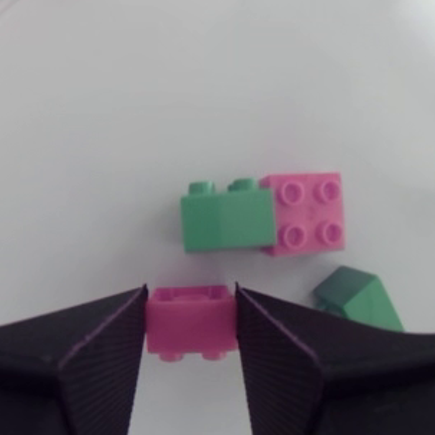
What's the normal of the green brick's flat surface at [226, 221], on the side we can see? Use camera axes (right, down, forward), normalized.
(0.10, -0.02, -0.99)
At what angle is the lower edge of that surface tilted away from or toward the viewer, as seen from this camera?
0 deg.
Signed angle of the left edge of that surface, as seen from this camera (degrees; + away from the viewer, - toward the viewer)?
-7
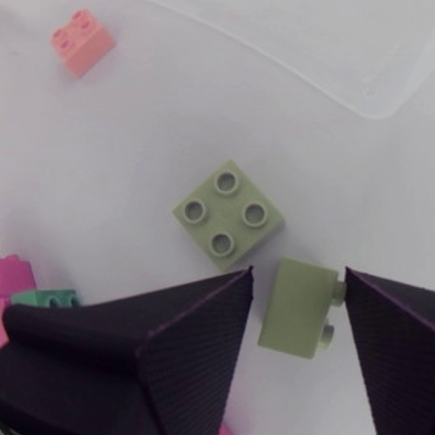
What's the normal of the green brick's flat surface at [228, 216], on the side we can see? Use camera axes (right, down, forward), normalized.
(-0.29, -0.14, -0.95)
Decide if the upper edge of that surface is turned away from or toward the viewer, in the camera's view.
Away.
